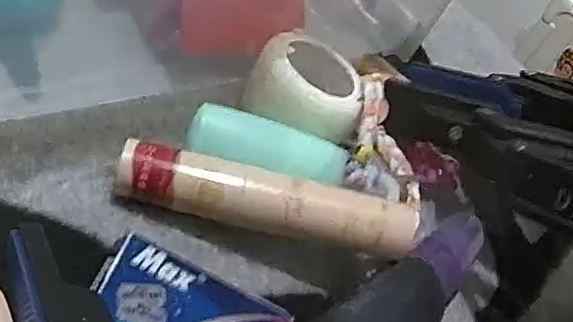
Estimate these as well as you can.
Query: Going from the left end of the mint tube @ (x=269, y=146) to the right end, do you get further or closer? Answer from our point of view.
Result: further
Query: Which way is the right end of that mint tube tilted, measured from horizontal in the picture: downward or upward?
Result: down
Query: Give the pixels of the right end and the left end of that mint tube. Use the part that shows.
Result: (x=347, y=169) and (x=189, y=123)
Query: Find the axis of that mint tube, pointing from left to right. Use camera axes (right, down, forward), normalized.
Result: [0.92, 0.26, 0.29]
